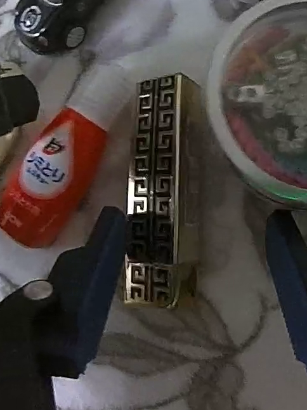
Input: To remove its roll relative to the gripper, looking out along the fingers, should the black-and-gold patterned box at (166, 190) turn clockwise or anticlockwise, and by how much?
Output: Turn it anticlockwise by 3°
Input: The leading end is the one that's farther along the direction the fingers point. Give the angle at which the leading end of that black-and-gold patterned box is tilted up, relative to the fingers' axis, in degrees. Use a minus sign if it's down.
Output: 59
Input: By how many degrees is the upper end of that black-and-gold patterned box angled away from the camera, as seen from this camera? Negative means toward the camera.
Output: 6
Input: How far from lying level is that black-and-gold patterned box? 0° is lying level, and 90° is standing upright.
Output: 0°
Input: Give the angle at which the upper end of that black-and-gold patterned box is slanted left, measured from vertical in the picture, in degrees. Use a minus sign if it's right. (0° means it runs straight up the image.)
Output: -3
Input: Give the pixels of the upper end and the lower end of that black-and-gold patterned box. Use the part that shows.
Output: (172, 72) and (160, 307)
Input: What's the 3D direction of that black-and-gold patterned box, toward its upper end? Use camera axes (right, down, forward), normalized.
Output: [0.06, -1.00, 0.05]
